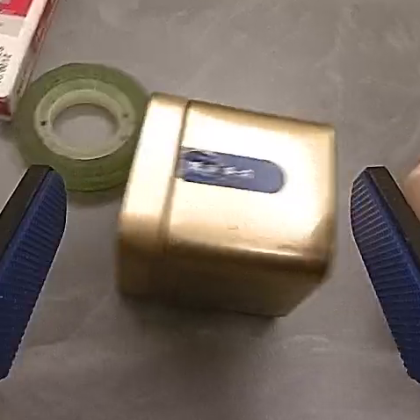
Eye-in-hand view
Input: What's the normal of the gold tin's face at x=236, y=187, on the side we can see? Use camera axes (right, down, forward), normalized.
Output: x=0.16, y=-0.40, z=-0.90
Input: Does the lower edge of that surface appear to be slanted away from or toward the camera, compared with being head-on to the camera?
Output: Toward the camera
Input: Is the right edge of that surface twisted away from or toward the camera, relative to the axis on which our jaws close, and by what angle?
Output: 8 deg away from the camera
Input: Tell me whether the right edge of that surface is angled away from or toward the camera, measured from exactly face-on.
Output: Away from the camera
